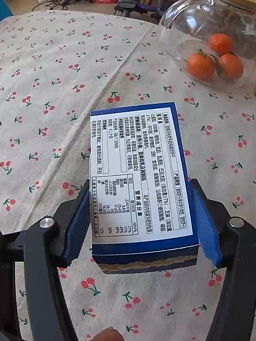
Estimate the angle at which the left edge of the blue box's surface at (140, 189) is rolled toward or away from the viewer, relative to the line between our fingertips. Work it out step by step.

Normal (right, down, forward): (-0.09, -0.36, -0.93)
Line between the fingertips: (1.00, 0.01, -0.06)
Result: 3° away

